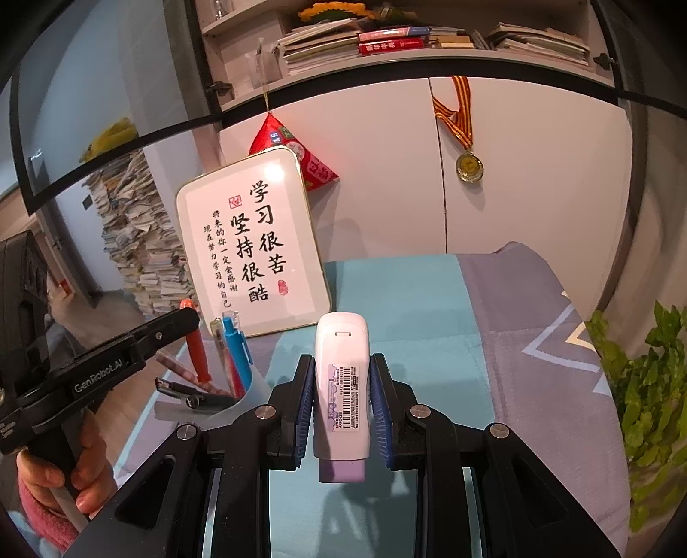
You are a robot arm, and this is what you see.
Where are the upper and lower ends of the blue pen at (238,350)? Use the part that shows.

(227,311) and (251,390)

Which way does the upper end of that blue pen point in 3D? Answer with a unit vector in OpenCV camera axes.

[-0.09, -0.95, -0.28]

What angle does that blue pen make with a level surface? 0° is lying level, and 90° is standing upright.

71 degrees

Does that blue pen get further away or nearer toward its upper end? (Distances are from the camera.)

nearer

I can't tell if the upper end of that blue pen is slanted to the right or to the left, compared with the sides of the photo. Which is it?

left

